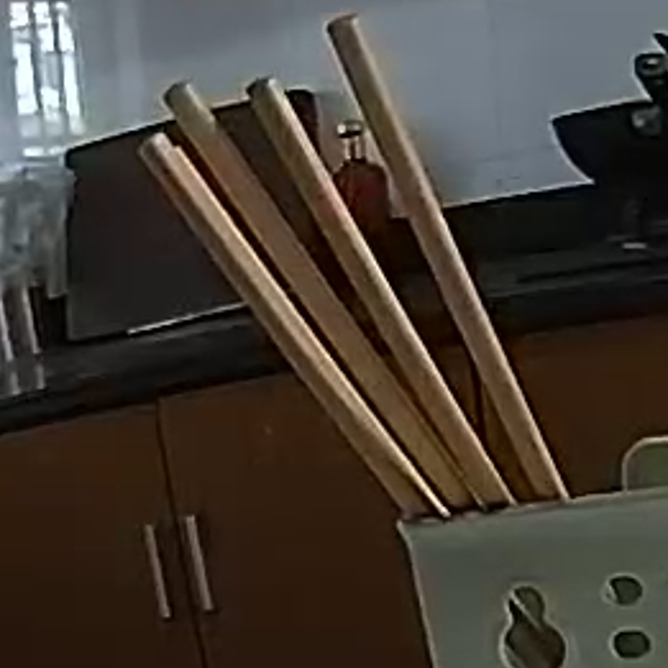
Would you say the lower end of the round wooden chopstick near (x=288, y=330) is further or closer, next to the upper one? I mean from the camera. further
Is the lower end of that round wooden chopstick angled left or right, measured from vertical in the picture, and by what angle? right by 36°
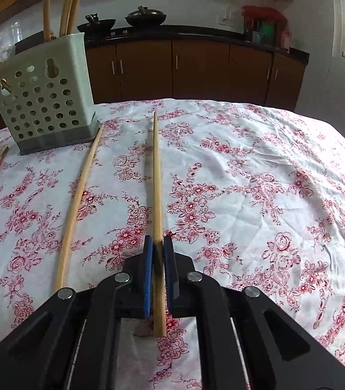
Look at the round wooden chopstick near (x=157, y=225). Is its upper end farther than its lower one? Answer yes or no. yes
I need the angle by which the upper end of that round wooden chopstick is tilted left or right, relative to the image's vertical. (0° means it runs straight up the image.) left by 1°
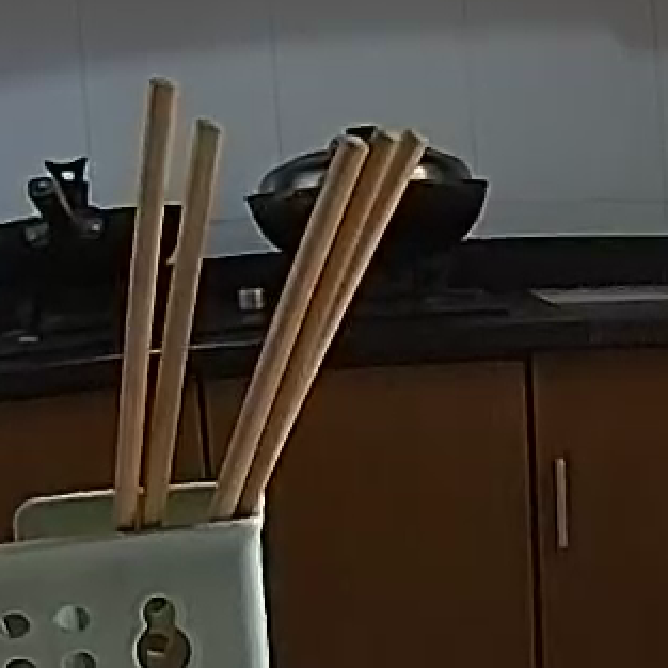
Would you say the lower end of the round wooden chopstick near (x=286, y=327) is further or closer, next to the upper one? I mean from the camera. further
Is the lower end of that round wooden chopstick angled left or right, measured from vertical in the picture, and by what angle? left by 20°
